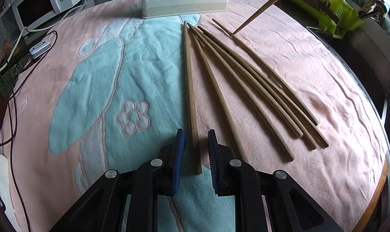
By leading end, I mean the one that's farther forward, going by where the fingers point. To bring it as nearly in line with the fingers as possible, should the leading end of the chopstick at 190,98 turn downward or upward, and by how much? turn it 40° down
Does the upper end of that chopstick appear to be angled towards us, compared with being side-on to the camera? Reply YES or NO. NO
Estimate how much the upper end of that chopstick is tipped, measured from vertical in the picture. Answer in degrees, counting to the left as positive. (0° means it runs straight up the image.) 5
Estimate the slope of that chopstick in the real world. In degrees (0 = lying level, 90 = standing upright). 1°
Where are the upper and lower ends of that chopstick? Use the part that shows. 184,21 and 197,174
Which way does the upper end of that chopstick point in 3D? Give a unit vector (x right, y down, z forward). x=-0.09, y=-0.89, z=0.45
